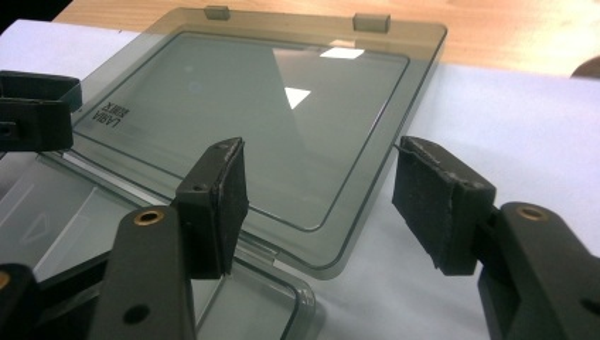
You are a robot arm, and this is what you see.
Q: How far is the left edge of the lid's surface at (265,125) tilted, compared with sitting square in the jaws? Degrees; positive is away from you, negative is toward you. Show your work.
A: Normal (right, down, forward): (-0.27, -0.49, -0.83)
Line between the fingertips: (1.00, 0.01, 0.01)
Result: 16
